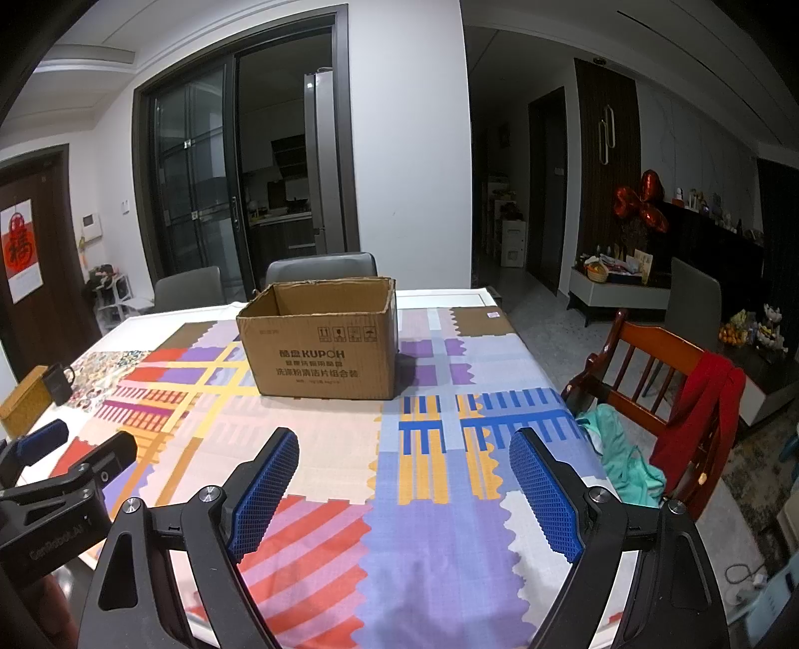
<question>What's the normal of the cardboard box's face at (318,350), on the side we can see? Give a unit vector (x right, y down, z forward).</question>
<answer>(-0.07, 0.47, -0.88)</answer>
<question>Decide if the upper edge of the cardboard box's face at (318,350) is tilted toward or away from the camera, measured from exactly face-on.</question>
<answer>Toward the camera.</answer>
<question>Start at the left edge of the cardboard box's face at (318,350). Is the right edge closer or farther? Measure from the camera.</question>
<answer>Closer.</answer>
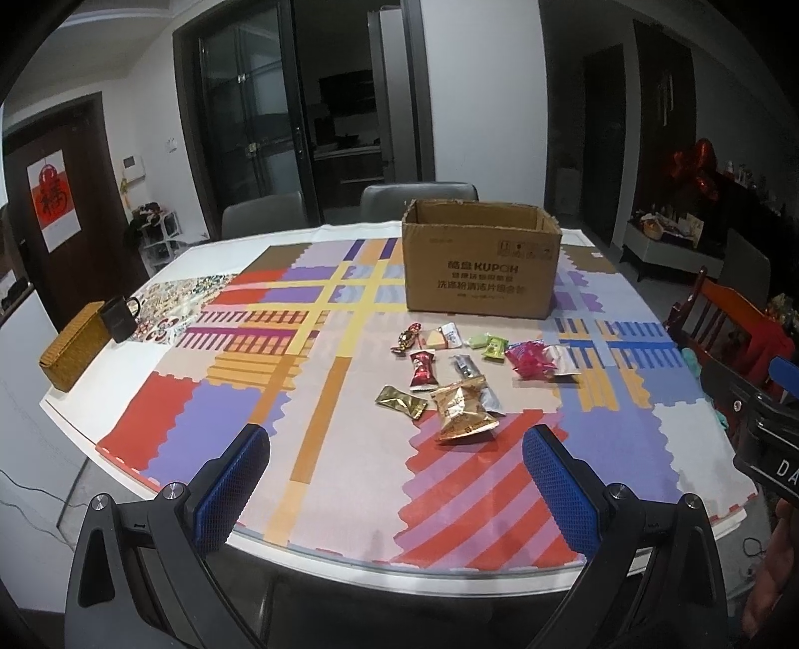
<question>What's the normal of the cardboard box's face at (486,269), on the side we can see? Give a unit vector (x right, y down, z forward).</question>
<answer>(-0.19, 0.62, -0.76)</answer>
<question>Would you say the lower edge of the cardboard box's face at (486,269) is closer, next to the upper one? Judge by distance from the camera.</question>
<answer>No.</answer>
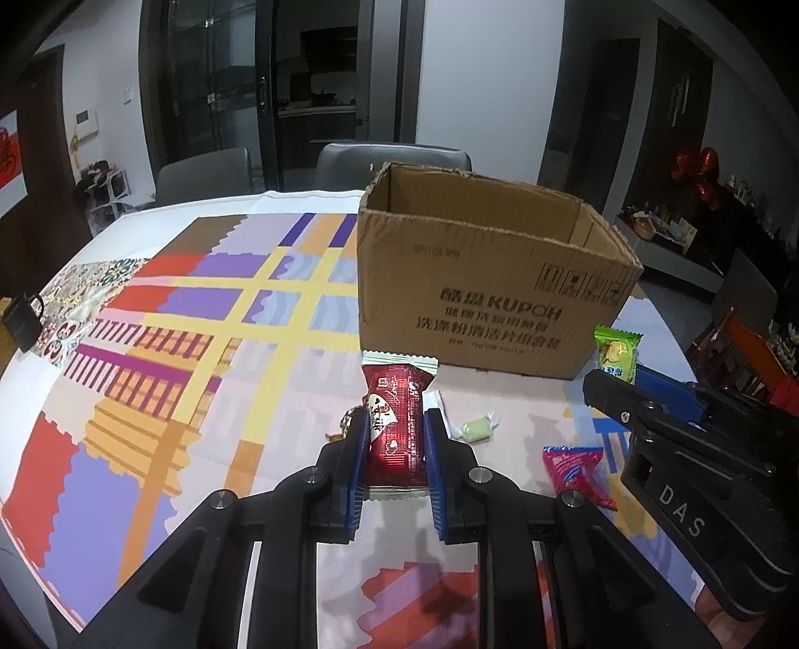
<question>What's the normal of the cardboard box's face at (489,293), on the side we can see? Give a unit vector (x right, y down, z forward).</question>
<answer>(-0.14, 0.70, -0.70)</answer>
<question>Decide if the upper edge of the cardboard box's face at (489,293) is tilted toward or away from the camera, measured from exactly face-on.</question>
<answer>Toward the camera.</answer>
